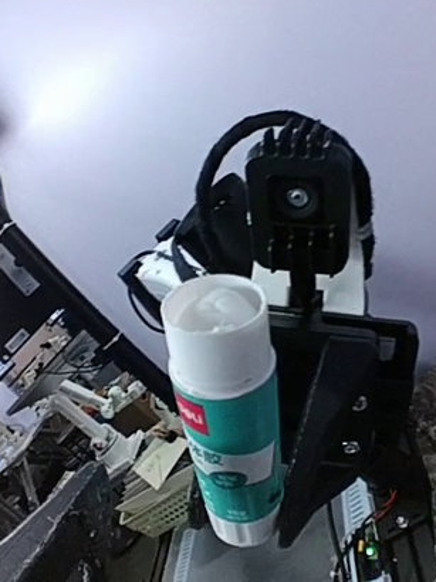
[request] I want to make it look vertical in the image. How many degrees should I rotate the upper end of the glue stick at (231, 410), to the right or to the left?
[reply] turn it right by 10 deg
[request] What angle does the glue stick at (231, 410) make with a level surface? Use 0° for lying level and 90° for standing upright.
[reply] 53 deg
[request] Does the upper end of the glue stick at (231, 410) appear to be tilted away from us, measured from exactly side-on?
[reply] no
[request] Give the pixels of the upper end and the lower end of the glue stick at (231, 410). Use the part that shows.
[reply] (208, 275) and (257, 545)
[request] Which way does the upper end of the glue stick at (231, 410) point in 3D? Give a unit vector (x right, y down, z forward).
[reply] [-0.14, -0.90, -0.41]
